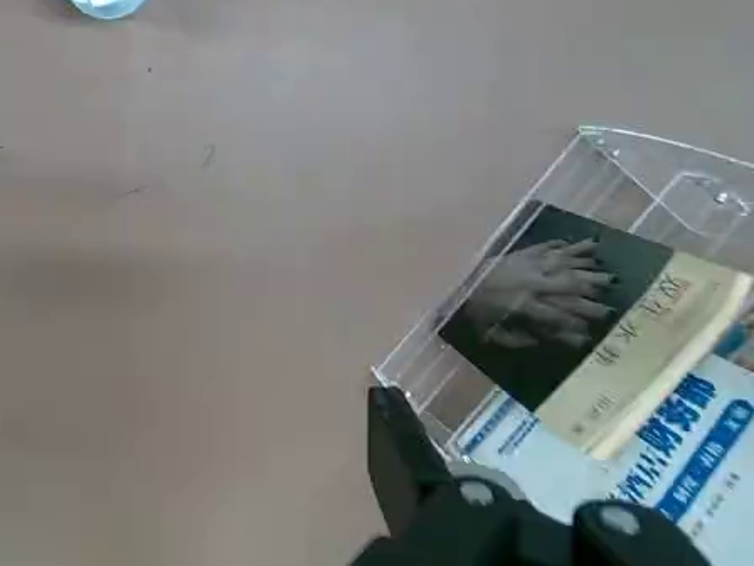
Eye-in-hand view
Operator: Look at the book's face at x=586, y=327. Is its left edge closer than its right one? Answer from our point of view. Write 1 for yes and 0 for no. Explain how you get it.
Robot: Normal (right, down, forward): [-0.64, -0.56, -0.53]
Result: 0
